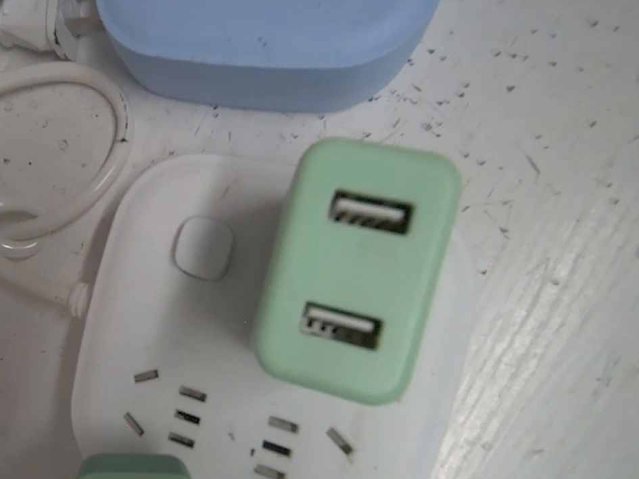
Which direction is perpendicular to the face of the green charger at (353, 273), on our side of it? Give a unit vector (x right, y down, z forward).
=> (0.14, -0.14, -0.98)
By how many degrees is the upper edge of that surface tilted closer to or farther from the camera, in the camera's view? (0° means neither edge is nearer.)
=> farther by 4°
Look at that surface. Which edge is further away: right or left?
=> right
